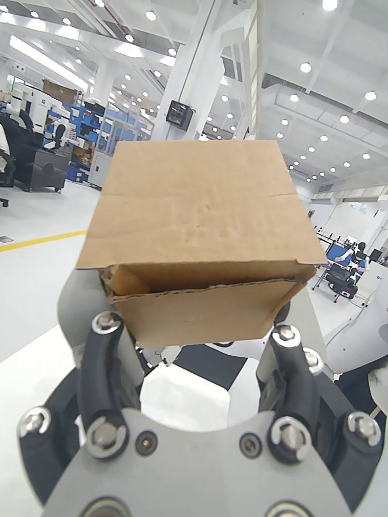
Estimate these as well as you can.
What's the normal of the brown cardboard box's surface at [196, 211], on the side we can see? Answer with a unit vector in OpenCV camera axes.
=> (-0.01, -0.60, -0.80)
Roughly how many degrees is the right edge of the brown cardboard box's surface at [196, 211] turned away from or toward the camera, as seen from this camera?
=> 0°
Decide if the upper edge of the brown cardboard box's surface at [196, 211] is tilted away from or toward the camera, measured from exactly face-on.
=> away from the camera
